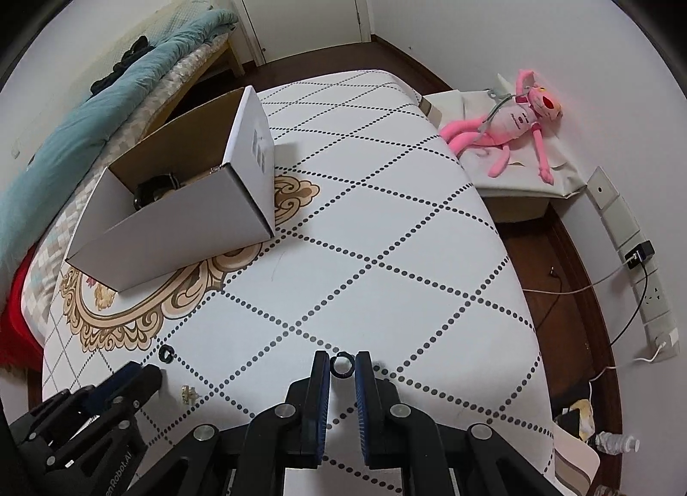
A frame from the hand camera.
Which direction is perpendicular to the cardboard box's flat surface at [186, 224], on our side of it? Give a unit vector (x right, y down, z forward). [0.19, 0.83, -0.53]
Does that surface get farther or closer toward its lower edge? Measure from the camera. farther
